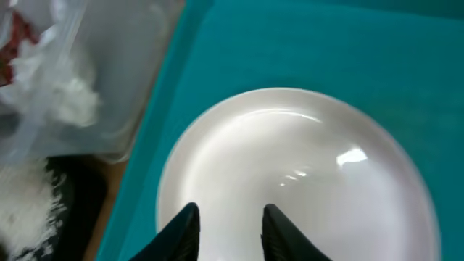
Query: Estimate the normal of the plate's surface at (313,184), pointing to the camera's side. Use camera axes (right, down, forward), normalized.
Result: [-0.34, -0.10, -0.94]
